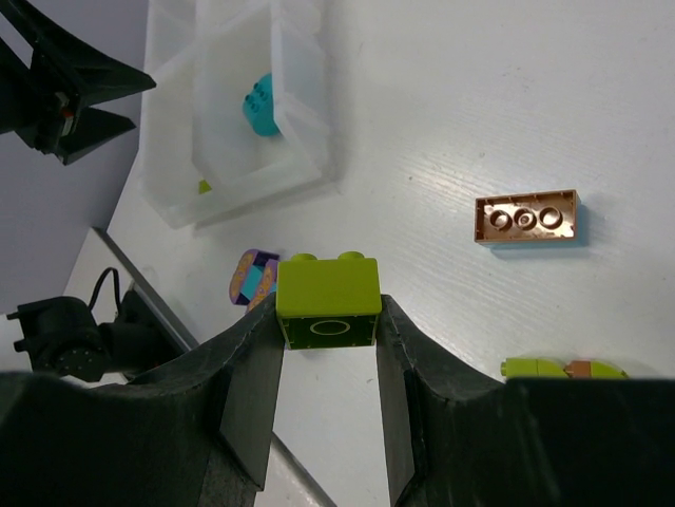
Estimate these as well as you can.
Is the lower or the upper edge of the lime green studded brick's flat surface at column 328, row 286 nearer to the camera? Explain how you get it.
Normal (right, down, forward): [0.01, -0.47, -0.88]
Result: lower
